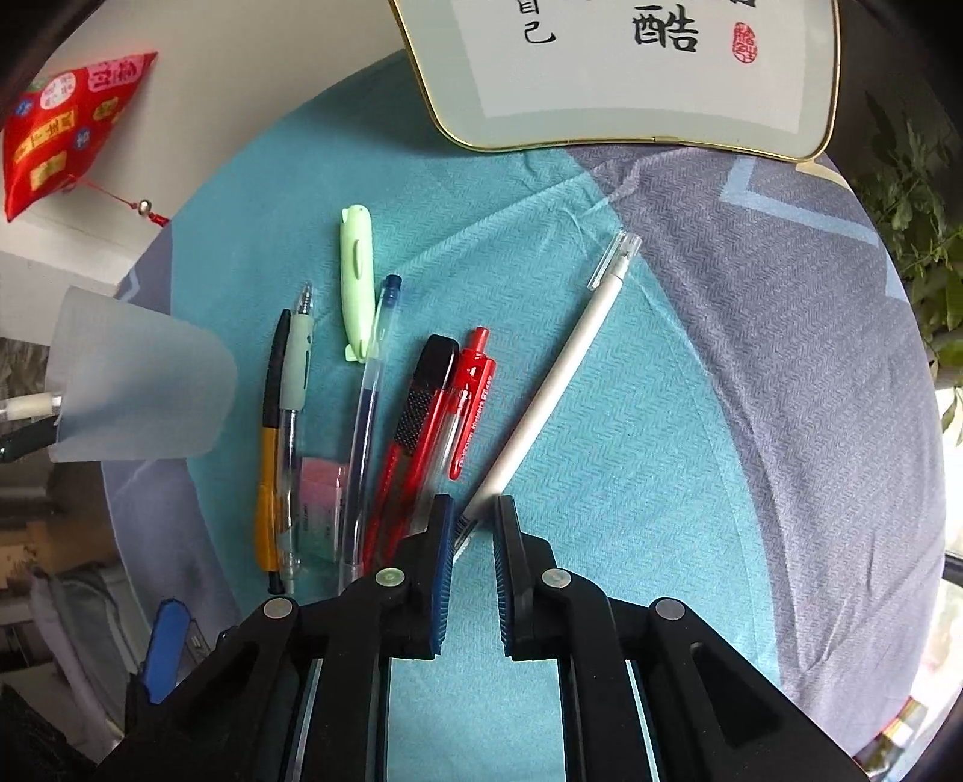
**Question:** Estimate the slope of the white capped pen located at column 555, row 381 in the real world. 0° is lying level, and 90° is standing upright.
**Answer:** 1°.

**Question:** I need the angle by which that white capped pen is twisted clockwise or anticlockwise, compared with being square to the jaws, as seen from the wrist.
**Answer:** 30° clockwise.

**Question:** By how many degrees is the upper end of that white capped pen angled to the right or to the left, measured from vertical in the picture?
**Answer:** 30° right.

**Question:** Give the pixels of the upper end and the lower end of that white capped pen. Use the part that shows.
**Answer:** column 634, row 234 and column 469, row 526

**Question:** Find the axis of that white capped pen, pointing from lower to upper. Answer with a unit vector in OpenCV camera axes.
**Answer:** x=0.50, y=-0.87, z=-0.01

